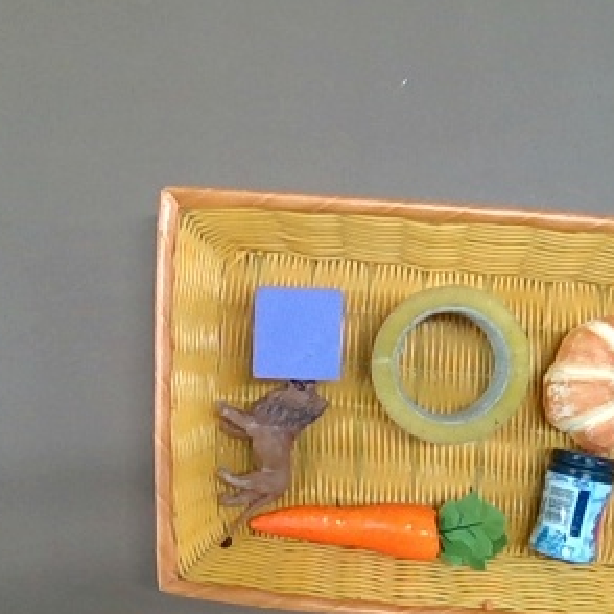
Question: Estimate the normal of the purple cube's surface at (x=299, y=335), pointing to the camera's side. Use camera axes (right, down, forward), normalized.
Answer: [-0.01, -0.05, -1.00]

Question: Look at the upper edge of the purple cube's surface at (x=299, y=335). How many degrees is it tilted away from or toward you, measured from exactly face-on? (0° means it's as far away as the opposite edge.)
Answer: away from me by 1°

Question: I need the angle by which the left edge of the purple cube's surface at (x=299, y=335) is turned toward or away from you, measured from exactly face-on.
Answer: away from me by 1°

